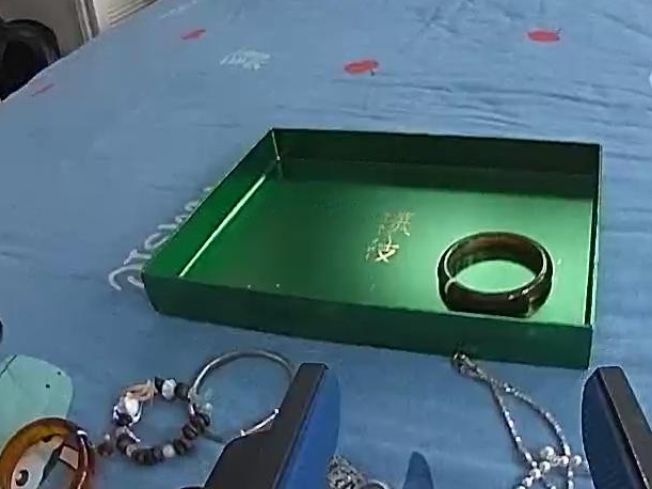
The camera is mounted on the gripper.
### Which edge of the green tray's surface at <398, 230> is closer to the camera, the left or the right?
The right edge

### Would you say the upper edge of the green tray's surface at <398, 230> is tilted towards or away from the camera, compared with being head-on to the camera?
Away from the camera

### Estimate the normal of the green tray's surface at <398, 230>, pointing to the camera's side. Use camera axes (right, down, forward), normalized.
x=-0.17, y=-0.80, z=-0.58

